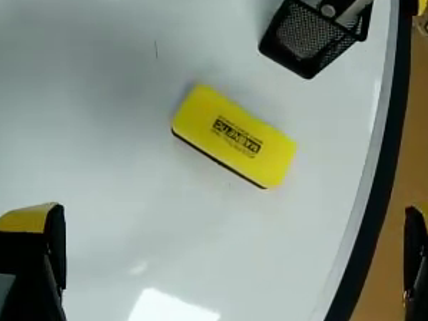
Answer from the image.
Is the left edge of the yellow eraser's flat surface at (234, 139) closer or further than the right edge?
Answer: closer
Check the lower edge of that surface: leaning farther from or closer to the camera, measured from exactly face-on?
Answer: closer
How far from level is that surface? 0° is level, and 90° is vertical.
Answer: 1 deg
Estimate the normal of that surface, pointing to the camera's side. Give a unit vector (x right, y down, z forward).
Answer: [0.17, -0.15, -0.97]
